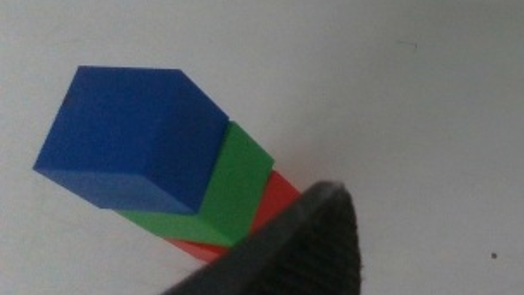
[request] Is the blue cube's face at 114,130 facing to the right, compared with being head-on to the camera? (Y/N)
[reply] N
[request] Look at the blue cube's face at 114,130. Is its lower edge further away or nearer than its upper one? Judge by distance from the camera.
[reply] nearer
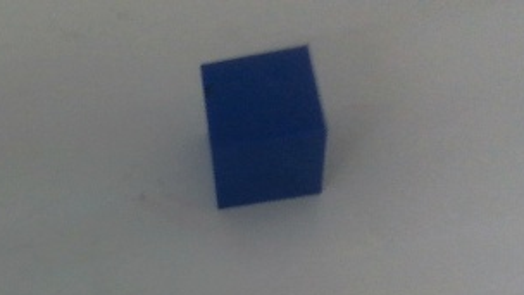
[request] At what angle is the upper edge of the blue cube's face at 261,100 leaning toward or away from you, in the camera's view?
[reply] away by 42 degrees
